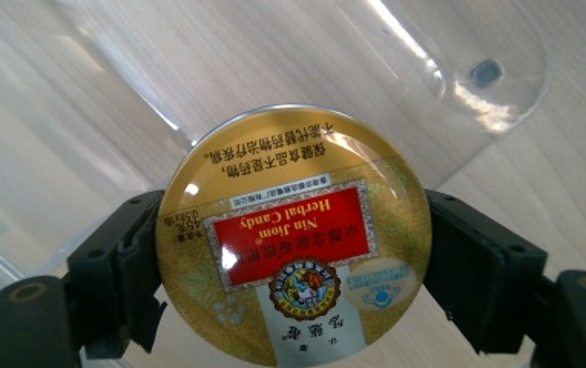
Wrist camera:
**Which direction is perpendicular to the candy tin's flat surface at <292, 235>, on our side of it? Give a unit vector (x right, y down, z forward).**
[0.10, 0.15, -0.98]

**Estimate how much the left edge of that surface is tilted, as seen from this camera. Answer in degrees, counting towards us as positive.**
6

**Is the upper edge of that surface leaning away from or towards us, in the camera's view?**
towards

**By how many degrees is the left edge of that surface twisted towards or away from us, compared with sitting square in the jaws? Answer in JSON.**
{"direction": "none", "degrees": 0}

